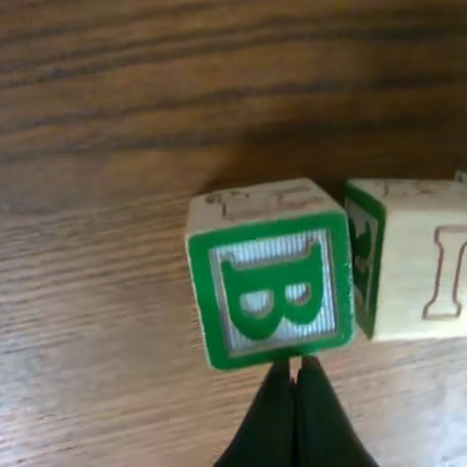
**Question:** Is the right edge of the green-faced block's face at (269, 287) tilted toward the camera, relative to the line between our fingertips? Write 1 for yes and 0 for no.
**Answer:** 0

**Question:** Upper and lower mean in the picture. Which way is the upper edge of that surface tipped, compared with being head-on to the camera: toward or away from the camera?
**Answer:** toward

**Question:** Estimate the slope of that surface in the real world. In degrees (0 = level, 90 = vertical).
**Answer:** 2 degrees

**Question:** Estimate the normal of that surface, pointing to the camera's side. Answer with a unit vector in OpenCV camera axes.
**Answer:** (0.02, 0.26, -0.96)

